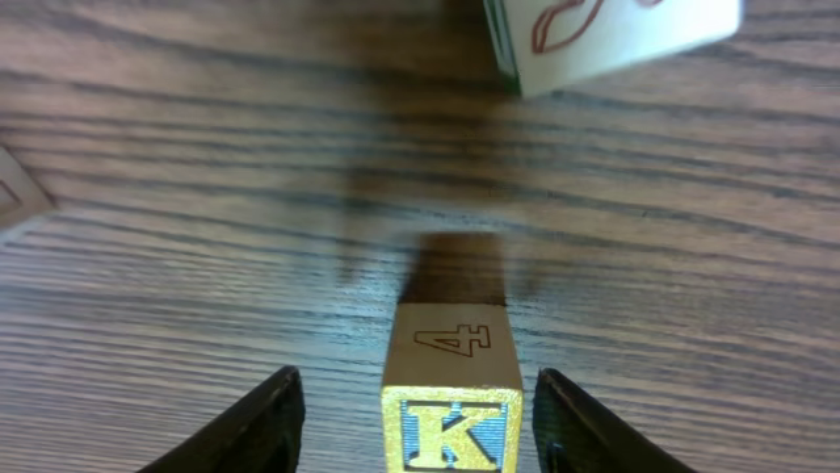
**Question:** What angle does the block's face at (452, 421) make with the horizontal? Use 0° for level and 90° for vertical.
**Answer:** 3°

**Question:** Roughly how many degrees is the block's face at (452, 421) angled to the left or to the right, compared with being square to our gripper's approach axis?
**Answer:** left by 2°

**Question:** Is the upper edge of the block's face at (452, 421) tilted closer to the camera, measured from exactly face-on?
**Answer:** yes

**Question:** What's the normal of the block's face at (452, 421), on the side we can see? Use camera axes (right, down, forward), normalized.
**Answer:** (-0.04, 0.37, -0.93)

